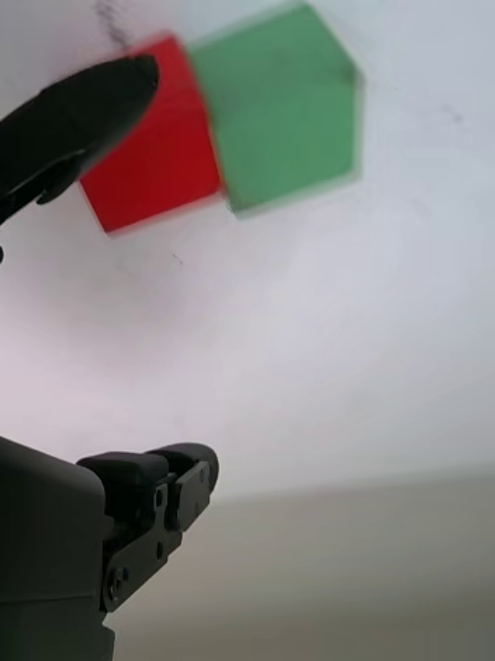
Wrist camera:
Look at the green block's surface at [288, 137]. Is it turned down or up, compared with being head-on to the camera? down
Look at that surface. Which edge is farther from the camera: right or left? the right edge
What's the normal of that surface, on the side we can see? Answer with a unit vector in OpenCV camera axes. [0.25, 0.80, -0.54]
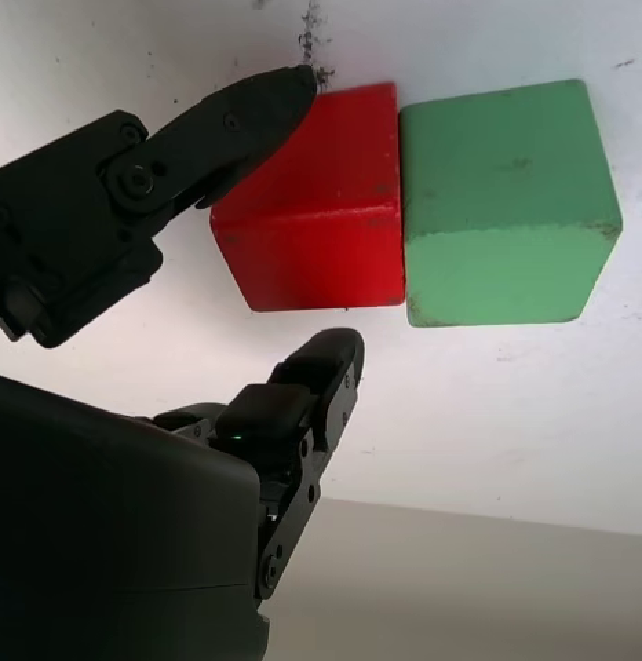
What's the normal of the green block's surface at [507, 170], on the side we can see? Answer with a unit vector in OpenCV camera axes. [-0.14, -0.48, -0.87]
